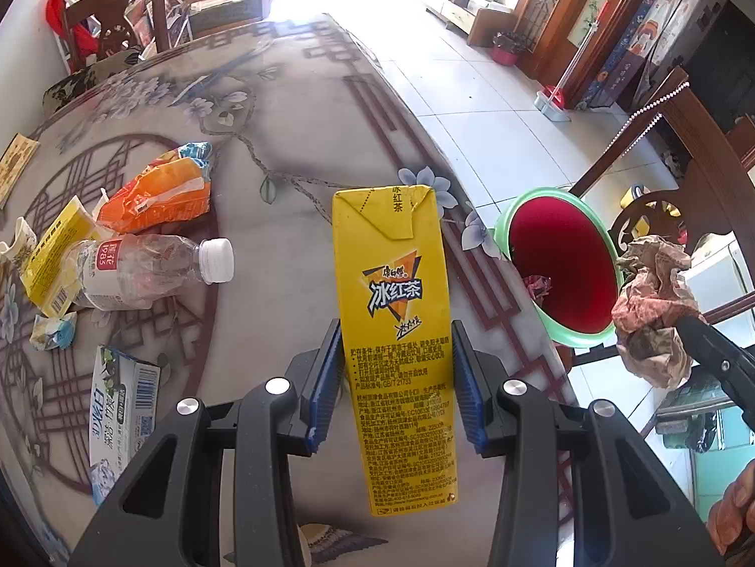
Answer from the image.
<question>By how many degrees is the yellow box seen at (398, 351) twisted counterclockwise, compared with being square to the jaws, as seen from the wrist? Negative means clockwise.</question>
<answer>6</answer>
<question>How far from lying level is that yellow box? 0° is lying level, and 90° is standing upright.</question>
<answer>18°</answer>
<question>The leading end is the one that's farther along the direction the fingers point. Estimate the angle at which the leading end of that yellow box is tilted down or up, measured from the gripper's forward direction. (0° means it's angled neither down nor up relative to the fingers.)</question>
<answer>up by 68°</answer>
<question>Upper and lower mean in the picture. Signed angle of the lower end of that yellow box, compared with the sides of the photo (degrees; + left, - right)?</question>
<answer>-6</answer>
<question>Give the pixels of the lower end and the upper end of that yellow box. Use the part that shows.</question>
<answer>(416, 512) and (382, 186)</answer>
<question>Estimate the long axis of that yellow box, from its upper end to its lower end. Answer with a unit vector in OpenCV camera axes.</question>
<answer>(0.10, 1.00, -0.02)</answer>
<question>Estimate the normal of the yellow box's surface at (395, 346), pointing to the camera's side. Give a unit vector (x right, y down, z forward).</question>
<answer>(0.13, -0.03, -0.99)</answer>
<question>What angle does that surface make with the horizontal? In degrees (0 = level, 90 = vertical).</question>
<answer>18°</answer>
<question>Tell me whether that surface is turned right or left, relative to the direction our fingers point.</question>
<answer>right</answer>
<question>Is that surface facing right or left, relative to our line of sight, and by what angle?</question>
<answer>right by 11°</answer>
